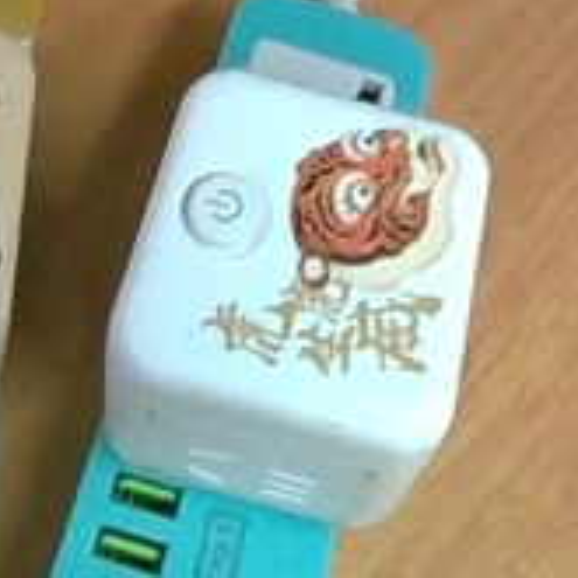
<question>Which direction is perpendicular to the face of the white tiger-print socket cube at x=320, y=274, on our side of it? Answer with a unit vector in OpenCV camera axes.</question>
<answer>(0.11, -0.33, -0.94)</answer>
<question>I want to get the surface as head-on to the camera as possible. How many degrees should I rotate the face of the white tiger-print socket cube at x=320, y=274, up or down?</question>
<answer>turn it 20 degrees down</answer>
